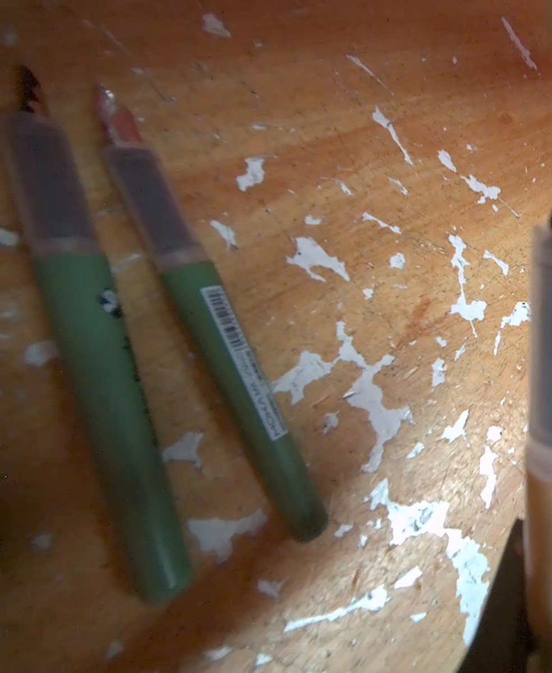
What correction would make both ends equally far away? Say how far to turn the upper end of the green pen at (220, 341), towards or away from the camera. Turn it towards the camera by 7°.
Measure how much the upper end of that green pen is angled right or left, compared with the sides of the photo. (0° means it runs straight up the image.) Left by 26°.
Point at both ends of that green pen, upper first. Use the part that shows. (98, 87) and (315, 537)
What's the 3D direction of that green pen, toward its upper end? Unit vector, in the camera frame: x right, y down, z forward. (-0.38, -0.92, 0.08)
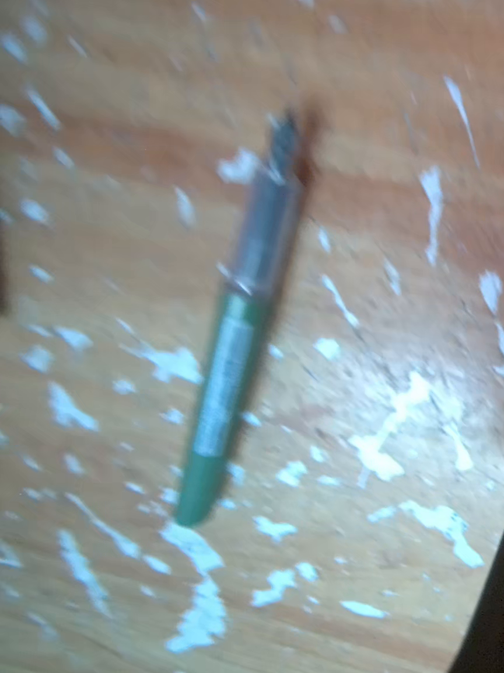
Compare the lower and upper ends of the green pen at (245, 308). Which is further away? Lower.
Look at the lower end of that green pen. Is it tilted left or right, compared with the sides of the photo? Left.
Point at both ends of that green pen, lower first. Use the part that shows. (184, 526) and (298, 116)
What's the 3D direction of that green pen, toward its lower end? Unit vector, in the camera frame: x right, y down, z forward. (-0.20, 0.85, 0.48)
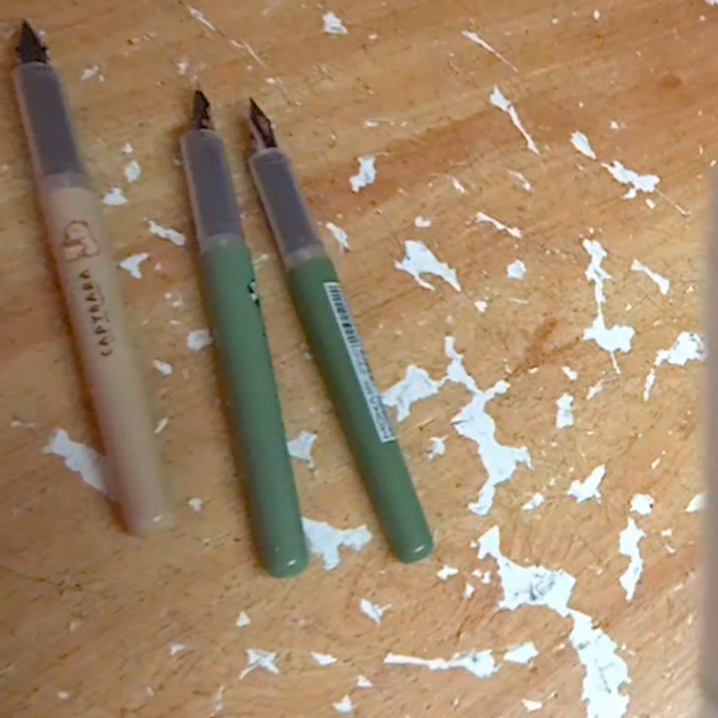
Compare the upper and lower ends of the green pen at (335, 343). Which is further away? Upper.
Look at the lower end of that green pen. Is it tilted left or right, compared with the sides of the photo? Right.
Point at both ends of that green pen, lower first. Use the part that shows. (417, 561) and (245, 103)
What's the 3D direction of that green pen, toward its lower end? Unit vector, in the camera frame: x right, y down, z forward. (0.33, 0.91, -0.24)
